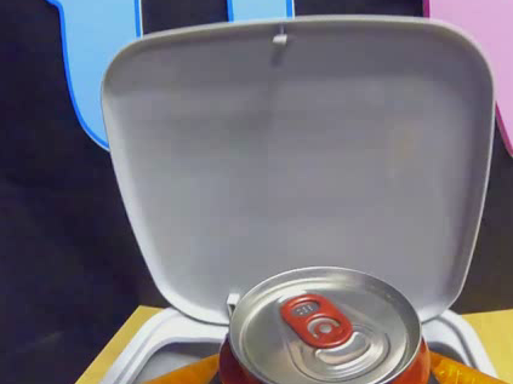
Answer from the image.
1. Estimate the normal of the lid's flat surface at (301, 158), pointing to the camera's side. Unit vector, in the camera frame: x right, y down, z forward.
[-0.18, 0.45, -0.87]
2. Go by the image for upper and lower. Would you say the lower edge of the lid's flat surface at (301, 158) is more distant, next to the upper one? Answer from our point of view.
Yes
